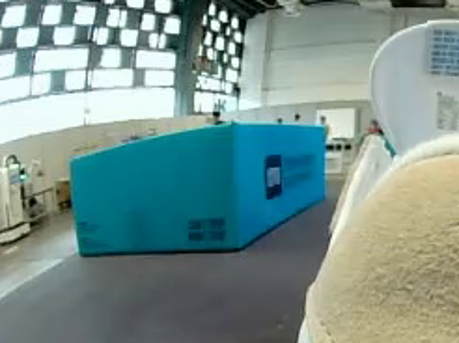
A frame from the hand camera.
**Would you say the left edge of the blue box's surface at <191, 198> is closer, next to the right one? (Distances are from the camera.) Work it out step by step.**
Normal (right, down, forward): (-0.48, 0.11, -0.87)
Result: no

